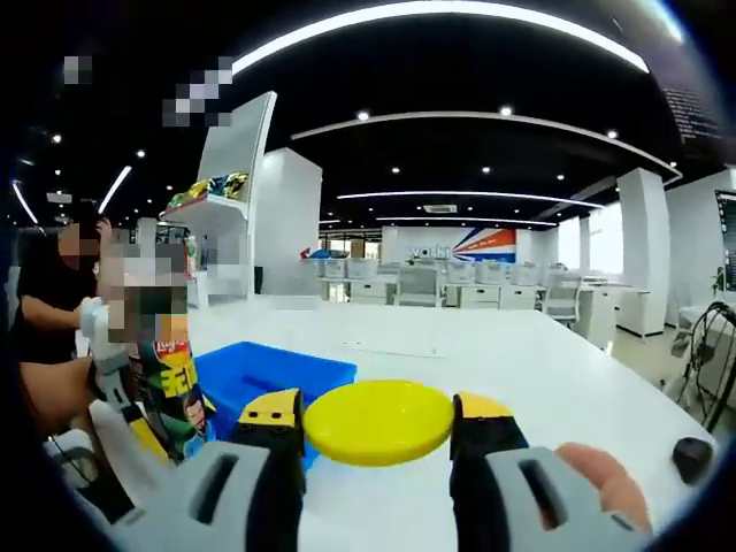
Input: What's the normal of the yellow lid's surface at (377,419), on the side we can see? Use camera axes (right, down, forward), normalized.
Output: x=-0.01, y=-0.99, z=-0.11
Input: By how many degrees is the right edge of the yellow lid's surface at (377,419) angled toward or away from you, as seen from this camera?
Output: toward by 1 degree
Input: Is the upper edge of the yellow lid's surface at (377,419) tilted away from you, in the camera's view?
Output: yes
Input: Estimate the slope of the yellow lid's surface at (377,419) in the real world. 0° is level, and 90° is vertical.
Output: 3 degrees
